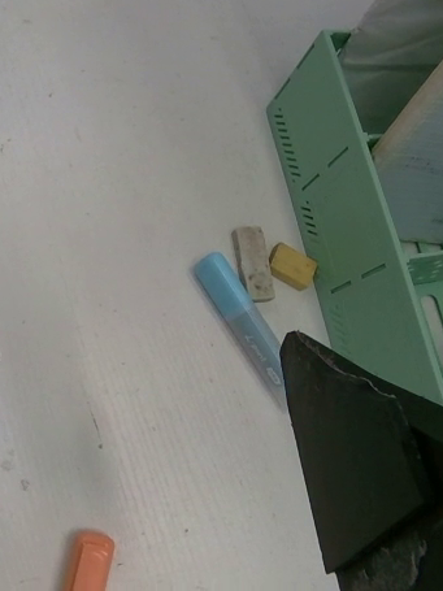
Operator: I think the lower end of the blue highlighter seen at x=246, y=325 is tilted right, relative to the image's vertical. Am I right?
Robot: Yes
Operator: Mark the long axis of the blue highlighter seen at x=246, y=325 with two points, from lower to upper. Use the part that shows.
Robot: x=288, y=397 and x=206, y=256
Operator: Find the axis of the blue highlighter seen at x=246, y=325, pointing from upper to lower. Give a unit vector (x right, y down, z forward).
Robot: [0.50, 0.86, -0.03]
